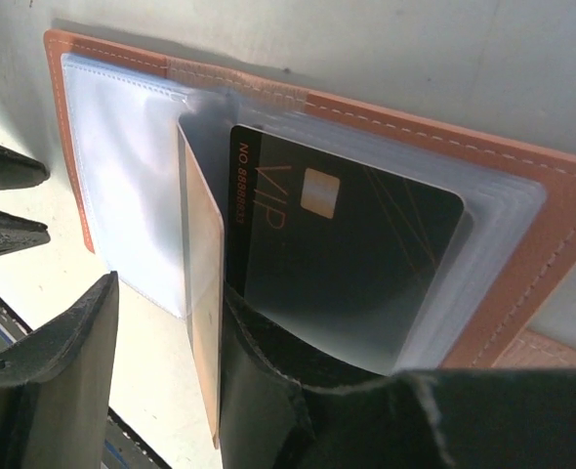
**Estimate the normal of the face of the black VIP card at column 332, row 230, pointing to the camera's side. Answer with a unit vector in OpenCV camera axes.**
[-0.41, 0.47, -0.78]

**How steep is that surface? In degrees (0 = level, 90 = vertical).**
4°

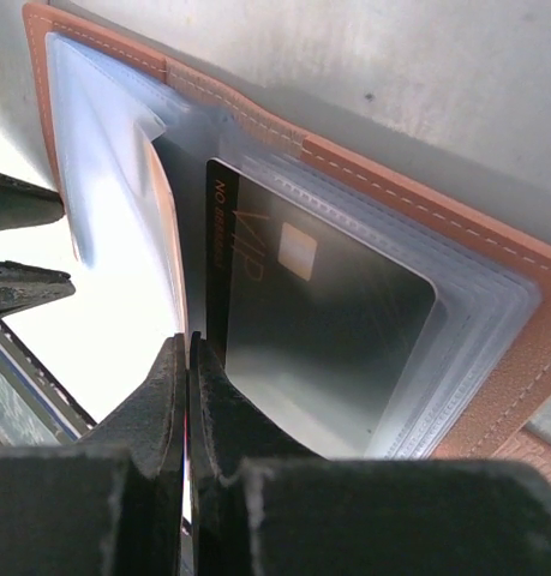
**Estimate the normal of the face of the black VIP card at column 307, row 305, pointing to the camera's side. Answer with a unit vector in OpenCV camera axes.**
[-0.60, 0.50, -0.63]

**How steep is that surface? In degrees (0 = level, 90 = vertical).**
2°

